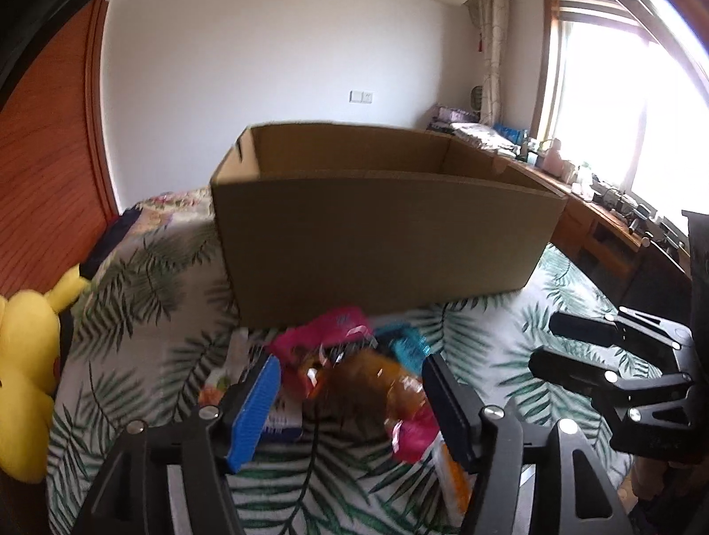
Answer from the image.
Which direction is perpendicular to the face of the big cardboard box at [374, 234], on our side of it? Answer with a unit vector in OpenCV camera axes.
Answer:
x=0.27, y=0.63, z=-0.73
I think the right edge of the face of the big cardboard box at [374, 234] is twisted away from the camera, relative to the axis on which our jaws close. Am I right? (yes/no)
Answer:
yes
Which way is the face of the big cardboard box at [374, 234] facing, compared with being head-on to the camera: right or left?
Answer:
right
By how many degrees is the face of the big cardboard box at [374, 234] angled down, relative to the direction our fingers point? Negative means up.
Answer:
30
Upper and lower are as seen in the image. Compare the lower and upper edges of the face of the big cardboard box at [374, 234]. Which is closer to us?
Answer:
upper
